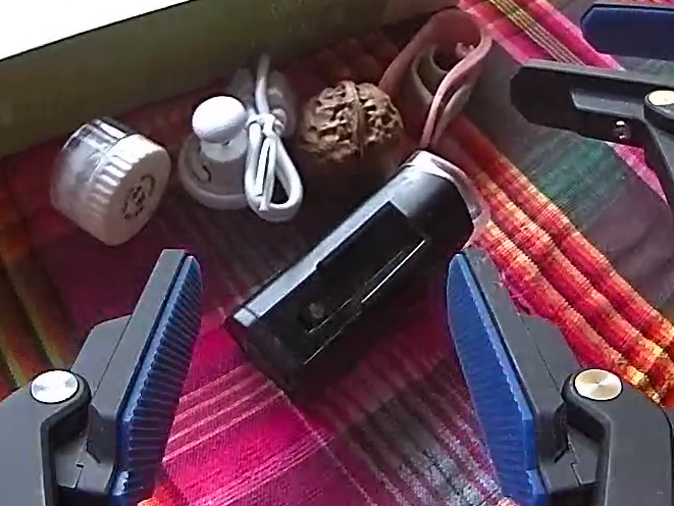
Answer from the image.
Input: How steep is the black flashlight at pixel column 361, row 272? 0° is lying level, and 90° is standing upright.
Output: 4 deg
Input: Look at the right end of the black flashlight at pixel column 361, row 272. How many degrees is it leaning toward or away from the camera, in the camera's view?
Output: Away from the camera by 23 deg
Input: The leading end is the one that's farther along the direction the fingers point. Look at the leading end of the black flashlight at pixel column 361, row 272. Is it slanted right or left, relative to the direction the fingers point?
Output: Right
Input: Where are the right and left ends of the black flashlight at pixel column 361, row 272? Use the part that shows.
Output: column 464, row 175 and column 254, row 364
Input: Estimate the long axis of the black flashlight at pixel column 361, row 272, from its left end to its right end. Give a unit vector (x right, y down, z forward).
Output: x=0.70, y=-0.61, z=0.36
